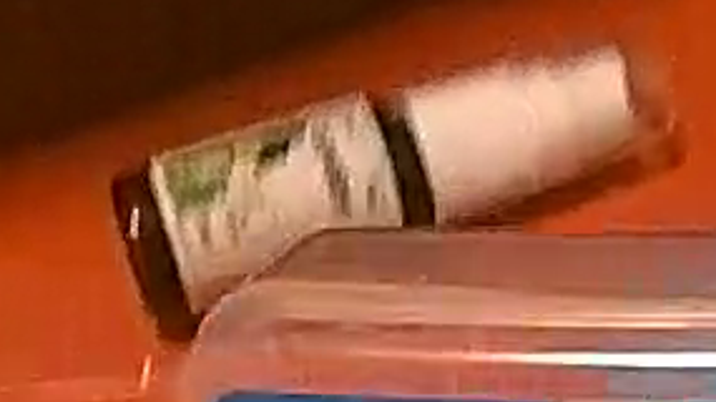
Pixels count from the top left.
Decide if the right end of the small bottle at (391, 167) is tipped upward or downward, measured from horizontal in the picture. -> up
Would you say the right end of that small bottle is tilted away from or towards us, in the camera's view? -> away
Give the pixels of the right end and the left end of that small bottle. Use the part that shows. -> (664, 99) and (118, 235)
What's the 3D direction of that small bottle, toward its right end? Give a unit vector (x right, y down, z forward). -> (0.95, -0.24, 0.21)
